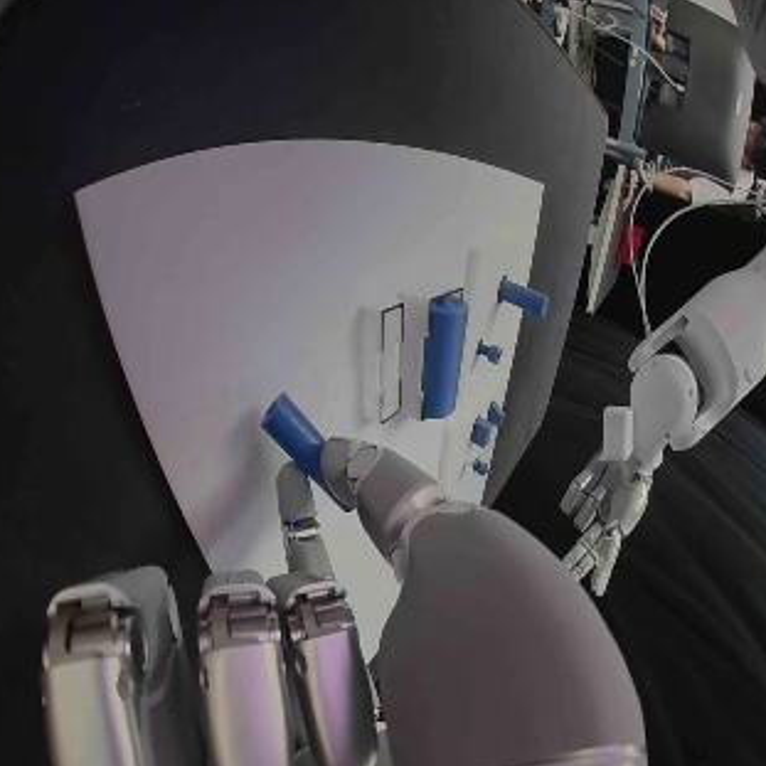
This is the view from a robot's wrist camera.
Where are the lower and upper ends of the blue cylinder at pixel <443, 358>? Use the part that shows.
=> <436, 420> and <450, 295>
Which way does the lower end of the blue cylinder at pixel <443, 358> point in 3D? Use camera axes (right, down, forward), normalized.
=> (-0.02, 0.89, 0.46)
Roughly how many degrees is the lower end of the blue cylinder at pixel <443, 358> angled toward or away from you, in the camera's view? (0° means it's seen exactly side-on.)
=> Away from me by 24°
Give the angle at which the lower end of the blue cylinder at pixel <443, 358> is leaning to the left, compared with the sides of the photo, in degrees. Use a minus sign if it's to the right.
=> 6
